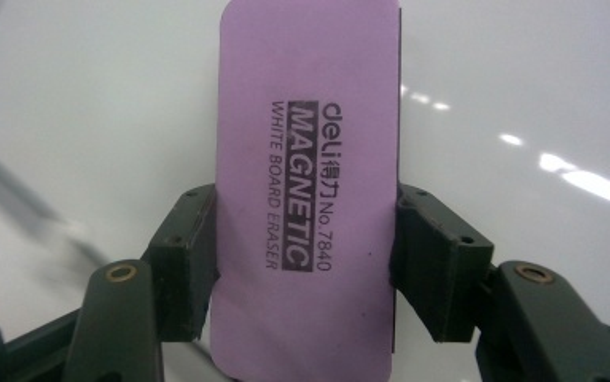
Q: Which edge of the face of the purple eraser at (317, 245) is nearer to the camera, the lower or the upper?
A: Upper.
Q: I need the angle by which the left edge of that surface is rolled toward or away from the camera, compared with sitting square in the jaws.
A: 6 deg away.
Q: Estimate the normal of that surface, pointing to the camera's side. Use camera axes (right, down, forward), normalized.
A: x=0.00, y=0.13, z=-0.99
